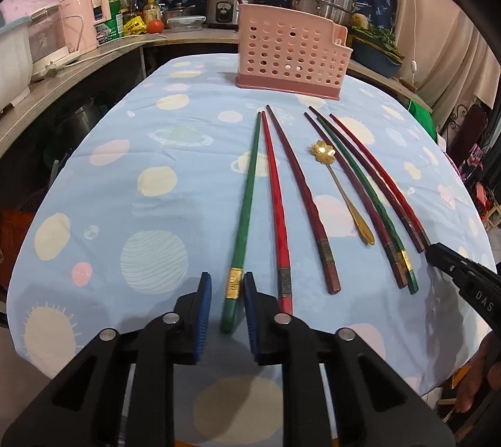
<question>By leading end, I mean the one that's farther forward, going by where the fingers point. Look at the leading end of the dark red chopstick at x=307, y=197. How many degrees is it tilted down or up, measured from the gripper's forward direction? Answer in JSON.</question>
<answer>{"direction": "up", "degrees": 42}</answer>
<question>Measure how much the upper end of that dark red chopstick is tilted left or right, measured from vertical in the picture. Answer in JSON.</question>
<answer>{"direction": "left", "degrees": 20}</answer>
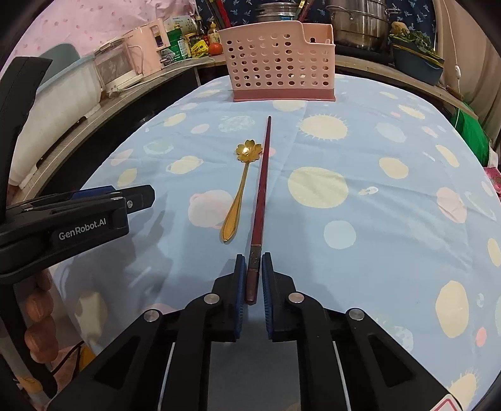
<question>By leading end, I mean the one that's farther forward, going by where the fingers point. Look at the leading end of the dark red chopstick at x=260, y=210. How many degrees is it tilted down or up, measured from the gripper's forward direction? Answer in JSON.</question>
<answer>{"direction": "up", "degrees": 37}</answer>
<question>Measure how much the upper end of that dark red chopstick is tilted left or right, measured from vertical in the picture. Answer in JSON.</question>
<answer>{"direction": "right", "degrees": 6}</answer>
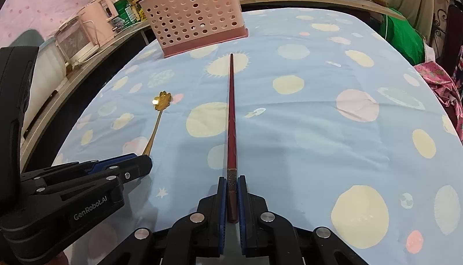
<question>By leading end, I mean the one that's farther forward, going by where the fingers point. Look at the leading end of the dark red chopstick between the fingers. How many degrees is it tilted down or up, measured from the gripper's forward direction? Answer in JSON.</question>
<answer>{"direction": "up", "degrees": 35}</answer>
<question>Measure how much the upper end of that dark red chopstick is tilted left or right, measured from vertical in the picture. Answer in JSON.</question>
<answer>{"direction": "none", "degrees": 0}</answer>
